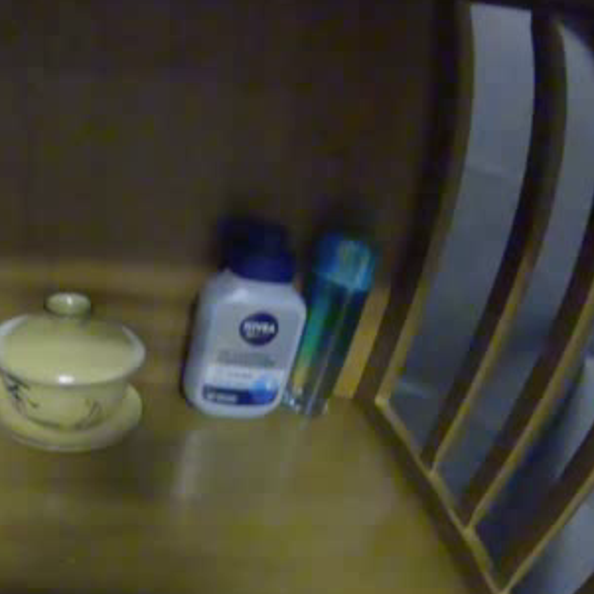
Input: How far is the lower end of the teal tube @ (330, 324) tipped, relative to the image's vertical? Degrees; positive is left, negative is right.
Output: 15
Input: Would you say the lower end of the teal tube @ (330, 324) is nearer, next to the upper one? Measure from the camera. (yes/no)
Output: No.
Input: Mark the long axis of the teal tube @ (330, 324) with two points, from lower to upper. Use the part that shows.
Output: (303, 414) and (351, 233)
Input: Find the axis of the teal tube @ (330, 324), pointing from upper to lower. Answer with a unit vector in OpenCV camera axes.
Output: [-0.21, 0.89, 0.40]
